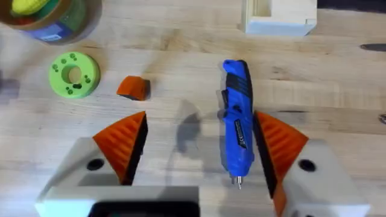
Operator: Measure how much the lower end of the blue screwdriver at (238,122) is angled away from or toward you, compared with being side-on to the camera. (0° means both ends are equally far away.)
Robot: Toward by 4°.
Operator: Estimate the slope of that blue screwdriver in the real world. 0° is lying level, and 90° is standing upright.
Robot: 2°.
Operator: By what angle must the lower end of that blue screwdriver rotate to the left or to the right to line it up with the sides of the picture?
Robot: 0°.
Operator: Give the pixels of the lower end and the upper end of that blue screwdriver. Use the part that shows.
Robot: (239,188) and (238,59)
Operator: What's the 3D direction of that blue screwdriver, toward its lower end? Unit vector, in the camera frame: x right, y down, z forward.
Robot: [-0.02, 0.99, -0.12]
